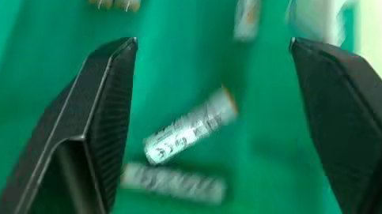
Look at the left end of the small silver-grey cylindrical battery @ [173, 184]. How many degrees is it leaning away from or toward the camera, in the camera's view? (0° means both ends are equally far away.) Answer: 7° toward the camera.
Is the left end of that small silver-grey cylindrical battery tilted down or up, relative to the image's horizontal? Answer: Up.
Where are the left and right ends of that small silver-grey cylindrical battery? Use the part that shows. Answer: [122, 173] and [226, 195]
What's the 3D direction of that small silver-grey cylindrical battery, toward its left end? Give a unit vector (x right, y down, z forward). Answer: x=-0.97, y=-0.19, z=-0.12
